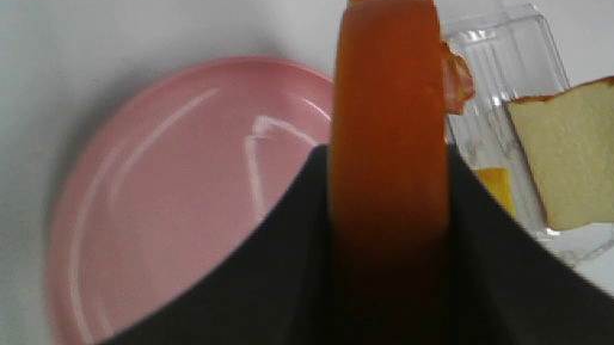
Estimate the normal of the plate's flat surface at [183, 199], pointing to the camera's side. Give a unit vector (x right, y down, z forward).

(0.46, -0.09, -0.88)

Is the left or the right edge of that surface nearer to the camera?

Left.

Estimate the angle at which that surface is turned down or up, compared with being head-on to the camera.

3 deg up.

